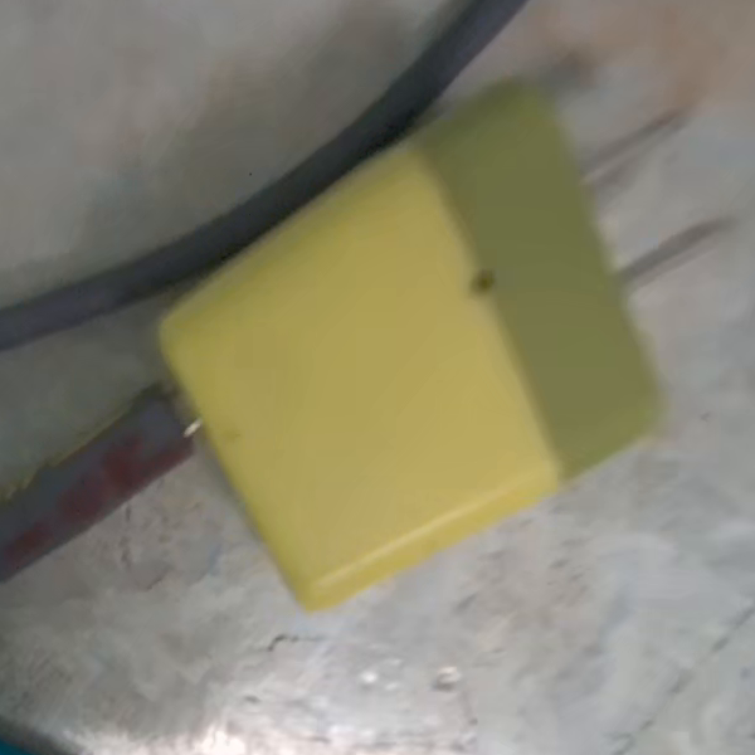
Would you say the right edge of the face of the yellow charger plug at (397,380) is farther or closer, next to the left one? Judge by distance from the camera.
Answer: Farther.
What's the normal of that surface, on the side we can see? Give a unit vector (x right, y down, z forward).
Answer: (0.26, 0.08, -0.96)
